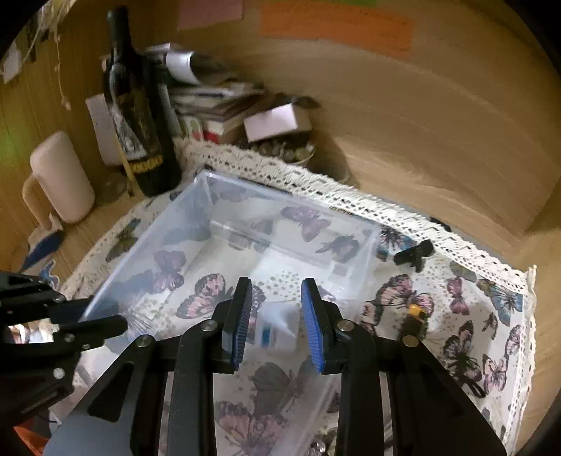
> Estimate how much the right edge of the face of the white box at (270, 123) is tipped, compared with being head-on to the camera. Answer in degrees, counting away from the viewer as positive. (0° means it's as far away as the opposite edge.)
-25
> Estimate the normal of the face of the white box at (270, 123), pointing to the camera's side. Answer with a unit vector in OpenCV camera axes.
[-0.38, 0.50, -0.78]
